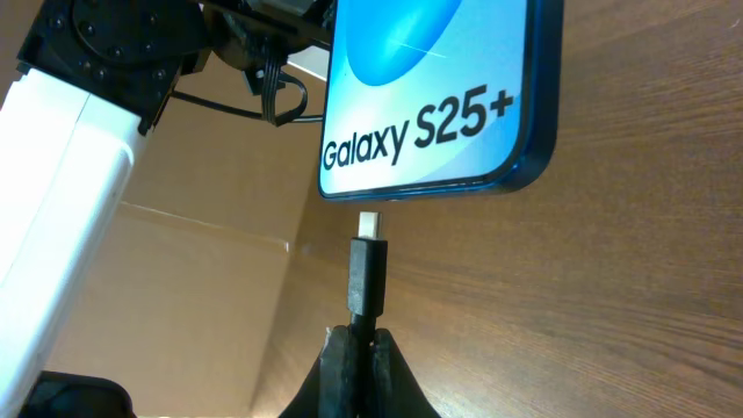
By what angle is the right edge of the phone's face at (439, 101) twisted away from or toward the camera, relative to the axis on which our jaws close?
52° toward
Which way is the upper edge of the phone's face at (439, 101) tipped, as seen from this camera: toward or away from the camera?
away
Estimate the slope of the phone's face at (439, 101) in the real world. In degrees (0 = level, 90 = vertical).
10°
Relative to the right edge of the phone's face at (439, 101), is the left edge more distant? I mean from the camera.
yes
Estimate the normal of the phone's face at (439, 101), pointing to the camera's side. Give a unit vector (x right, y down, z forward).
[-0.78, -0.14, -0.61]
